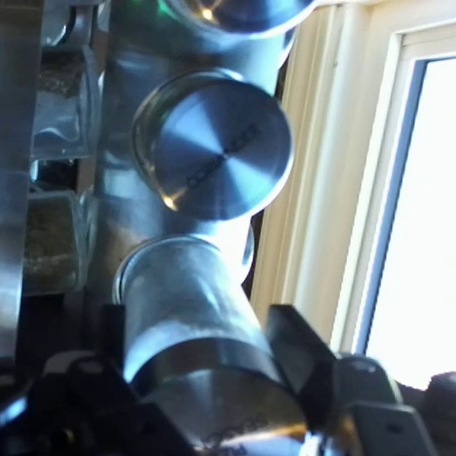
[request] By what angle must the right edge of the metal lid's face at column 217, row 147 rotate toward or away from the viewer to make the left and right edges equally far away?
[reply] Turn it toward the viewer by 9°
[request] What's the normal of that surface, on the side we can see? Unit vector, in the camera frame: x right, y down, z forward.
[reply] [0.18, 0.15, -0.97]
